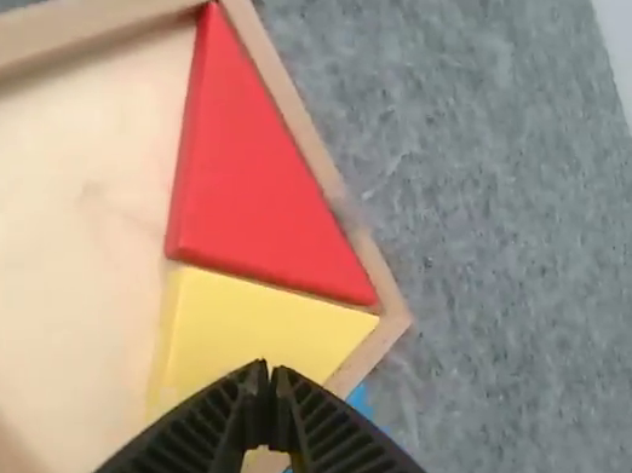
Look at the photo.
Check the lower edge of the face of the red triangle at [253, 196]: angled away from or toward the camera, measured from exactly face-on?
Toward.

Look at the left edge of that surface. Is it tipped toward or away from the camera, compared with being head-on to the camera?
Toward.

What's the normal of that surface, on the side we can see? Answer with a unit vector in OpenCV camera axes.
(0.64, -0.21, -0.74)

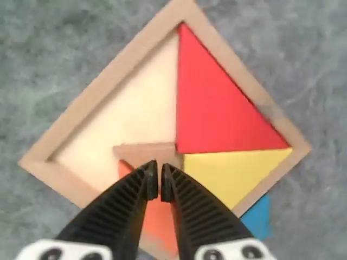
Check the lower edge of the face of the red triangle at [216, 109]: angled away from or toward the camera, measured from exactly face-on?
Away.

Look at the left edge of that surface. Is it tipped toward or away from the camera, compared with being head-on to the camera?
Toward.

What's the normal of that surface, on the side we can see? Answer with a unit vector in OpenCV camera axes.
(0.16, 0.23, -0.96)

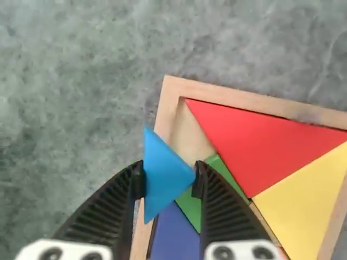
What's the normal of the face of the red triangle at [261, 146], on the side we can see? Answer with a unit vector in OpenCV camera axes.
(-0.02, 0.14, -0.99)

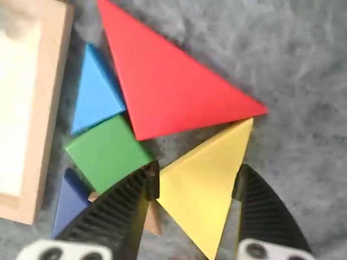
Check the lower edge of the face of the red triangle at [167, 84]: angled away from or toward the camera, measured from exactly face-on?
Away.

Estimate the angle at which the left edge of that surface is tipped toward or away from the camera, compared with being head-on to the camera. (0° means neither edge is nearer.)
1 deg away.

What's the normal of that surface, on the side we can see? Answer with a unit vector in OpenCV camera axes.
(0.00, 0.33, -0.94)

